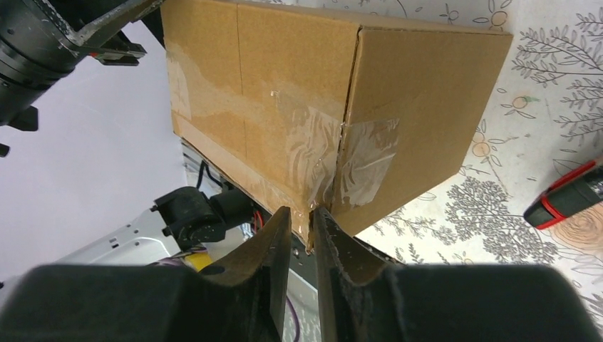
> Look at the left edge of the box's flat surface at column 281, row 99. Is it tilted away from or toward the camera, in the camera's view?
Away
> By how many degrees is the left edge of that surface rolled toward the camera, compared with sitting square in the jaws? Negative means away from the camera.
-47
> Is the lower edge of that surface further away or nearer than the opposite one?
Further away
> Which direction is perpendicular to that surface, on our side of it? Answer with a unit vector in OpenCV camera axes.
x=-0.74, y=0.27, z=-0.62
